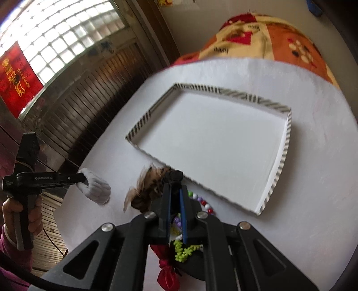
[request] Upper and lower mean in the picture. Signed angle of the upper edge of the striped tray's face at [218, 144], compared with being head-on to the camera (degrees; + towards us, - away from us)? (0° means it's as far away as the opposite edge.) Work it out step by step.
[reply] Normal (right, down, forward): (-0.32, -0.55, -0.77)
Result: -34
